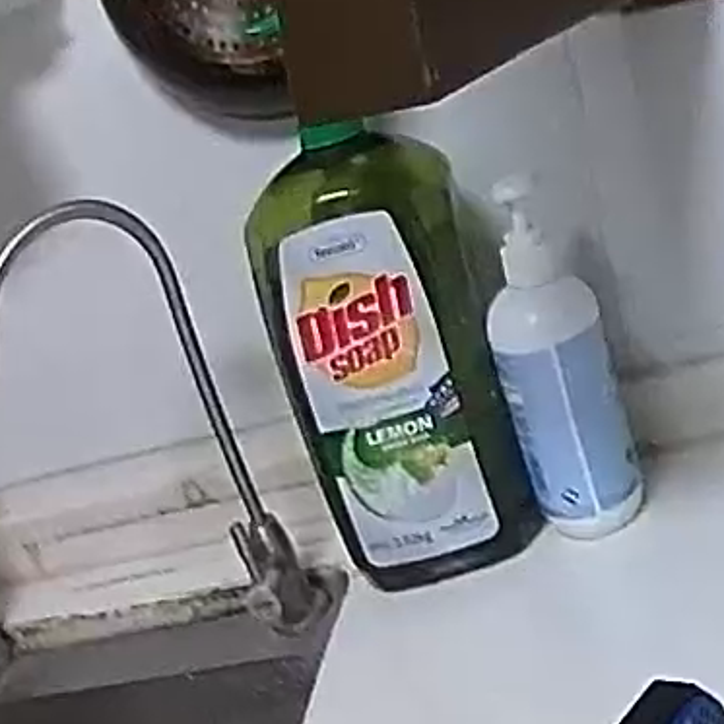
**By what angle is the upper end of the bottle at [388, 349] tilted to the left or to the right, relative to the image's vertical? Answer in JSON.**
{"direction": "left", "degrees": 14}

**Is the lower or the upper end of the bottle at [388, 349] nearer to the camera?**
The upper end

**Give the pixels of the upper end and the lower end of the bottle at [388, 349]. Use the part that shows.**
[341, 117] and [455, 577]

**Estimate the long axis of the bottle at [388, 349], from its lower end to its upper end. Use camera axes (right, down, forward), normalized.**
x=-0.26, y=-0.92, z=-0.29

